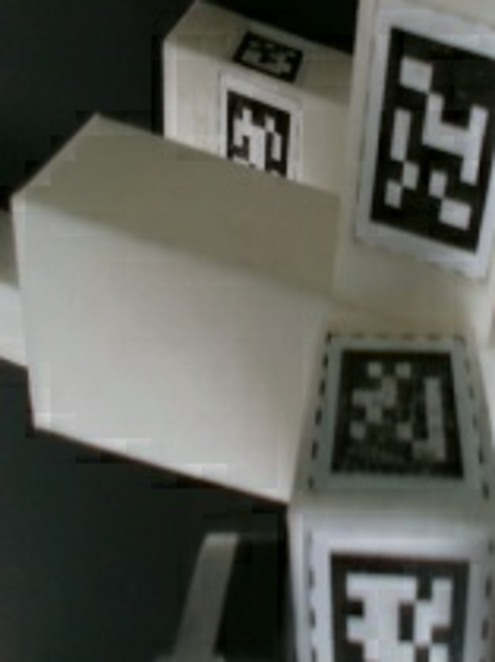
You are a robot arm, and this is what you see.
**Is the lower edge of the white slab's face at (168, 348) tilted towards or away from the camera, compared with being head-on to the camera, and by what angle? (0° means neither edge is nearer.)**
away by 32 degrees

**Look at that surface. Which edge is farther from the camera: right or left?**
left

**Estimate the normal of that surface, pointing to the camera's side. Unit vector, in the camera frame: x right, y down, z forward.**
(-0.29, 0.47, -0.84)

